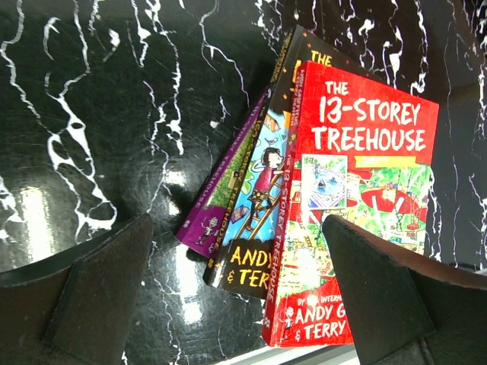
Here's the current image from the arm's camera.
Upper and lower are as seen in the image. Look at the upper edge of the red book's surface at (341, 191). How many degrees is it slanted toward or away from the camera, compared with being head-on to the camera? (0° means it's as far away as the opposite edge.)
Toward by 3°
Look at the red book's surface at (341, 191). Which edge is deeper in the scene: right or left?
Right
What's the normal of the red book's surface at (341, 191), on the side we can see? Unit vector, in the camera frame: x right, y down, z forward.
[0.35, 0.02, -0.94]
